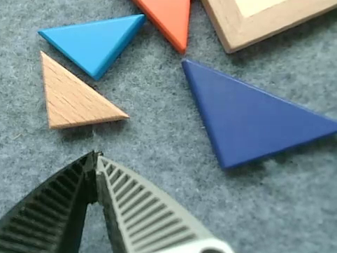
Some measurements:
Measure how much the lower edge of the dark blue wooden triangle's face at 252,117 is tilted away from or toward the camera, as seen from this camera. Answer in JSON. {"direction": "toward", "degrees": 5}
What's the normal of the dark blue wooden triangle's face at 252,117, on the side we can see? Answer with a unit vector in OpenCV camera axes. [0.02, -0.06, -1.00]
